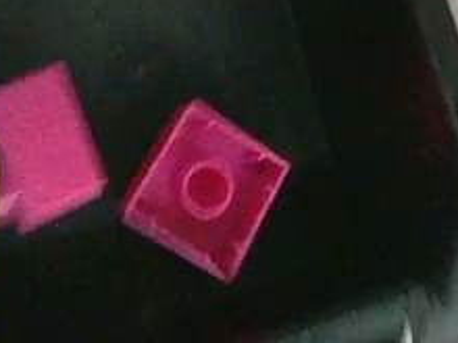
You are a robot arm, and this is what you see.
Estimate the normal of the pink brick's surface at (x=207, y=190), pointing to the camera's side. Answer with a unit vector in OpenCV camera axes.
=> (0.21, 0.10, -0.97)
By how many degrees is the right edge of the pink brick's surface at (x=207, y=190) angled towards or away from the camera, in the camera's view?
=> 11 degrees away.
